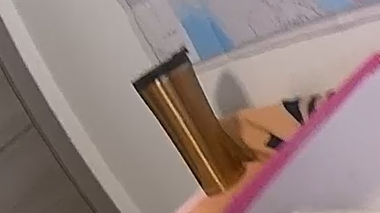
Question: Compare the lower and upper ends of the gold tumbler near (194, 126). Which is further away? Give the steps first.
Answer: Ends: lower (232, 187); upper (158, 64)
Axis, upper to lower (right, down, forward): x=0.50, y=0.83, z=0.23
Result: the lower end

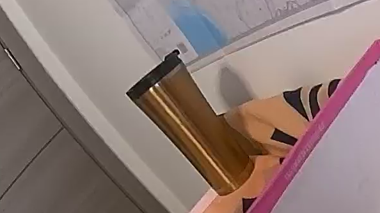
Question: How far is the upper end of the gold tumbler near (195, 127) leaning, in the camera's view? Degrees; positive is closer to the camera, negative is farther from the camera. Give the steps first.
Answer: Ends: upper (148, 71); lower (244, 183)
Axis, lower to upper (right, down, forward): x=-0.63, y=-0.74, z=-0.22
Result: 16

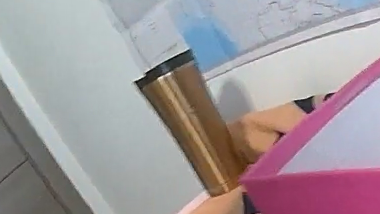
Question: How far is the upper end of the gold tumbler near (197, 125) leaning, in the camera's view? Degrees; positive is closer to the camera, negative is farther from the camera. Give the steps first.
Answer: Ends: upper (160, 63); lower (233, 188)
Axis, lower to upper (right, down, forward): x=-0.49, y=-0.86, z=-0.14
Result: 11

